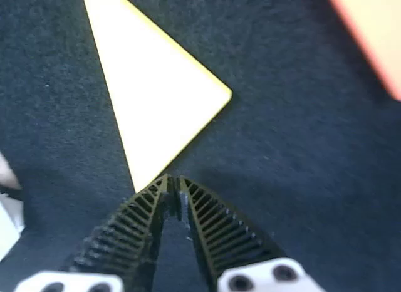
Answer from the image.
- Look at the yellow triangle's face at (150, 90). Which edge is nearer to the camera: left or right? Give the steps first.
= Normal (right, down, forward): [-0.15, 0.47, -0.87]
Result: the right edge
